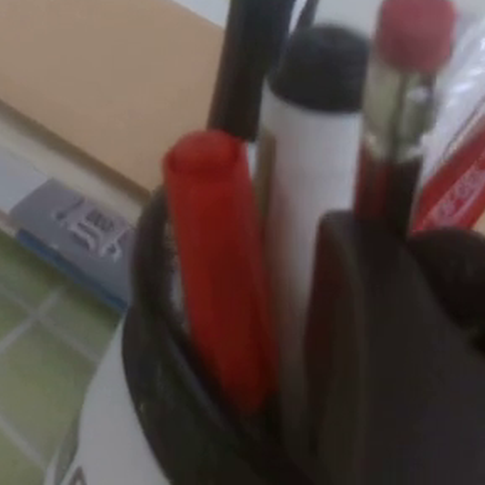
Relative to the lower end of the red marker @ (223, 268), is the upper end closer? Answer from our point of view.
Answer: Yes.
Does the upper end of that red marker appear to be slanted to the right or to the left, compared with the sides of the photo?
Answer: Left.
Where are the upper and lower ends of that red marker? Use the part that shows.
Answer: (202, 131) and (246, 412)
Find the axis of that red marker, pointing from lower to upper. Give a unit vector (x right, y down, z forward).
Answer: x=-0.14, y=-0.98, z=-0.16
